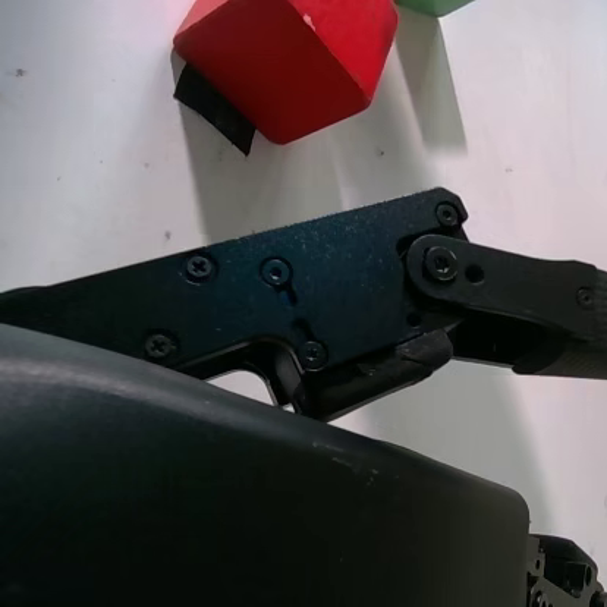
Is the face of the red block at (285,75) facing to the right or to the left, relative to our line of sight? left
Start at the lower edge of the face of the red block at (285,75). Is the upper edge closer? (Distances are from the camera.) yes
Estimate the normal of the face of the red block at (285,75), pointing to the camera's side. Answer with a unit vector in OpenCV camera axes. [-0.22, 0.86, -0.46]
